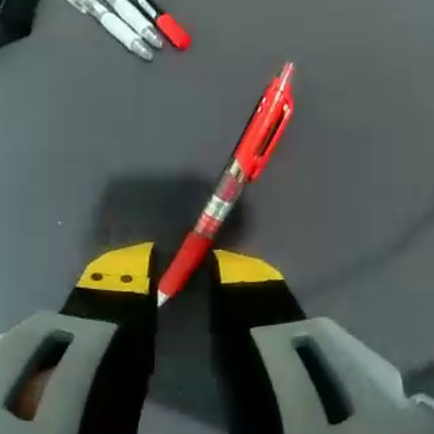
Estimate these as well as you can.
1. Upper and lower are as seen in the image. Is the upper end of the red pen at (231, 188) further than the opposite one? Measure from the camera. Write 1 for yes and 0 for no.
0
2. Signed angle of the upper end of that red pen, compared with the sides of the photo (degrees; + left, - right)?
-30
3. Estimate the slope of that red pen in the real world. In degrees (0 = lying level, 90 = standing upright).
1 degree
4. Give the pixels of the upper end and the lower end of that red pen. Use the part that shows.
(295, 65) and (155, 304)
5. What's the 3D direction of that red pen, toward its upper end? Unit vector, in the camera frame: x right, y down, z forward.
x=0.50, y=-0.83, z=-0.25
